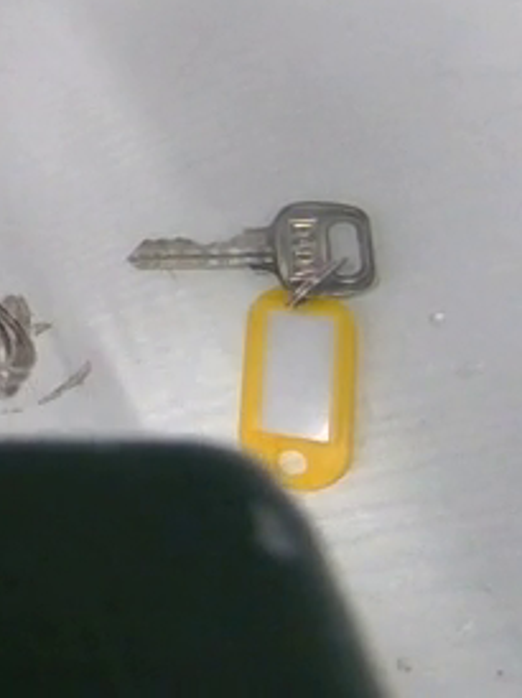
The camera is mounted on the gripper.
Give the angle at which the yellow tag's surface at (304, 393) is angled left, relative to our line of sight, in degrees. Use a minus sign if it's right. 4
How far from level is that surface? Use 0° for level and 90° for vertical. 1°
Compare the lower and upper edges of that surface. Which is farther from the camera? the upper edge
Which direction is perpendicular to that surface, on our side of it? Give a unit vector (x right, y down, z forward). x=-0.10, y=-0.18, z=-0.98
